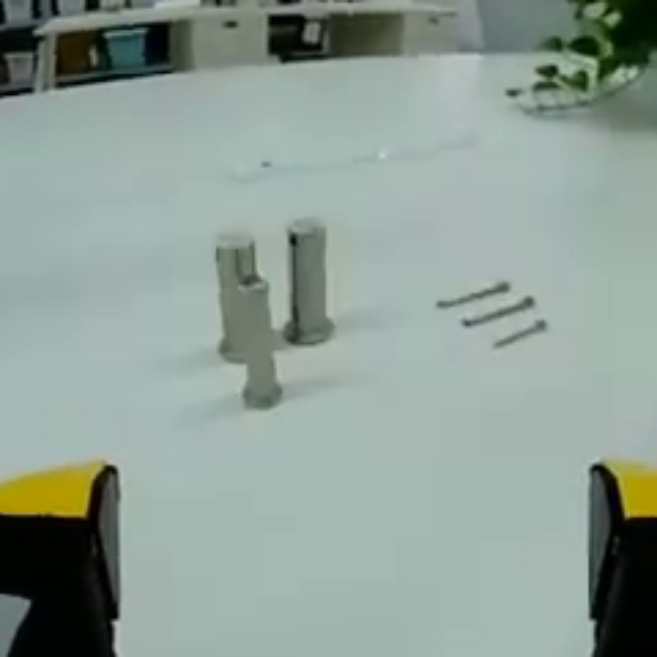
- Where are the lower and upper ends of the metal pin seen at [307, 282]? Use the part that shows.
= [309, 343] and [306, 220]
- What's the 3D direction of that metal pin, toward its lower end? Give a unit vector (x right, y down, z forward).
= (0.01, 0.82, 0.57)
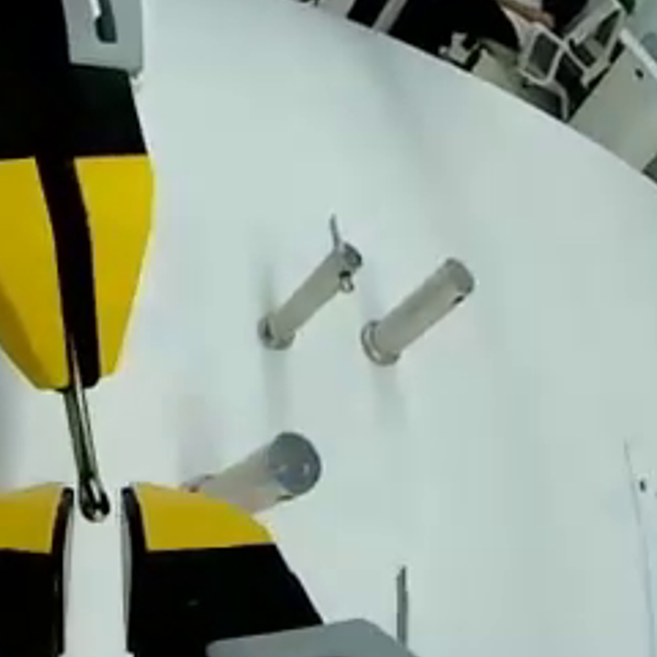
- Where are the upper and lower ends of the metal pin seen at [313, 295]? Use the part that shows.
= [360, 246] and [263, 343]
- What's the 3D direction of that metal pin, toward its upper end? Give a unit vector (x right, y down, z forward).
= (0.56, -0.48, -0.67)
